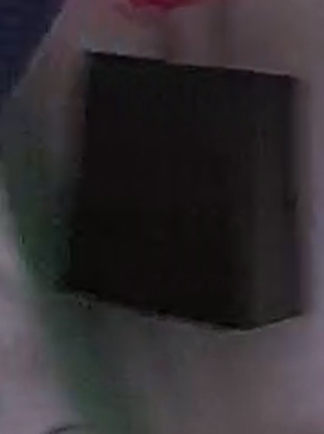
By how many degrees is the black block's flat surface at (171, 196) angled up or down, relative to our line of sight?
Down by 1 degree.
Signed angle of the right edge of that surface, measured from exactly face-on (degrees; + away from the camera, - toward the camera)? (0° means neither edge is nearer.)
-32
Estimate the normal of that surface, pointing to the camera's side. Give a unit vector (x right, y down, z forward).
x=-0.54, y=0.04, z=-0.84
